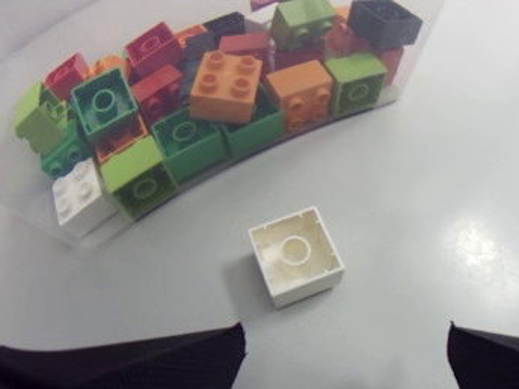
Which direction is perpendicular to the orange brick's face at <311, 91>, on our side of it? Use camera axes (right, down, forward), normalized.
x=0.42, y=0.76, z=-0.49
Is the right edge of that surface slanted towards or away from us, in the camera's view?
away
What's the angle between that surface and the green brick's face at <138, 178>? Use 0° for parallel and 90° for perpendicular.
4°
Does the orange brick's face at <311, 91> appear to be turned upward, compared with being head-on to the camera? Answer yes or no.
no
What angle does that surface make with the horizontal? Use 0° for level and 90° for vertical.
86°
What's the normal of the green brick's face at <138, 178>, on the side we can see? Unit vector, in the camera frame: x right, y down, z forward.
x=0.48, y=0.71, z=-0.51
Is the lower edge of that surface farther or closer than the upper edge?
farther
